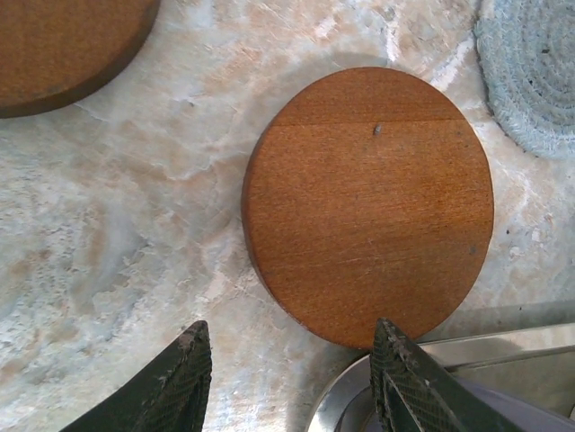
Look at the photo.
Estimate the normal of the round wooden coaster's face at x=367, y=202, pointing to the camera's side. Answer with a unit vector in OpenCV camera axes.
x=0.31, y=0.02, z=-0.95
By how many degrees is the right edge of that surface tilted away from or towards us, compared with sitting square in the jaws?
18 degrees away from us
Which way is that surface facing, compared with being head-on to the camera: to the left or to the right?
to the right
